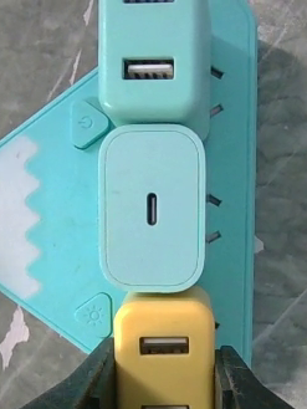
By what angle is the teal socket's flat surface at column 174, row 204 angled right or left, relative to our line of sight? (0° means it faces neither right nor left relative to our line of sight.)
5° left
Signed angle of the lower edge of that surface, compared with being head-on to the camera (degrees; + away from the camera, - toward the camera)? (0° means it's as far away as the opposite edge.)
-4
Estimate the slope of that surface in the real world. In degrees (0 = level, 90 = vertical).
27°
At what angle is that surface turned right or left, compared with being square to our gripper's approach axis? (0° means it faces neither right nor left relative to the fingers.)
4° left
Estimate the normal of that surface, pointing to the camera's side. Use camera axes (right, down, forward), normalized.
[-0.13, -0.08, -0.99]
